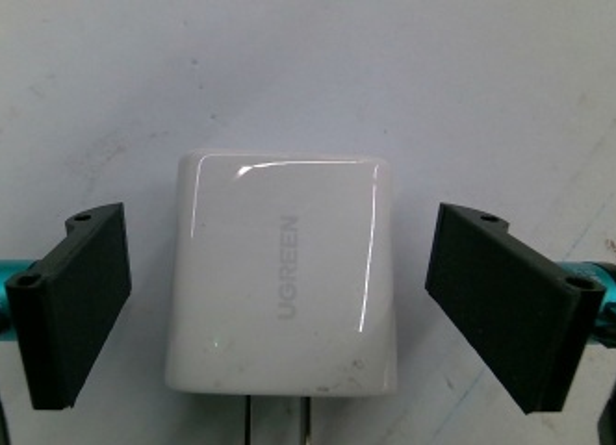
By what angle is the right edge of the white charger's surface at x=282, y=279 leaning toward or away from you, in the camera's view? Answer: away by 7 degrees
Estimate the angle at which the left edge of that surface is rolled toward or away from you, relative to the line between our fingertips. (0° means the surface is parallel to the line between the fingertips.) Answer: toward by 1 degree
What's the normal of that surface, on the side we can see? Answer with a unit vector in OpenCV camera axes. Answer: (0.18, -0.17, -0.97)
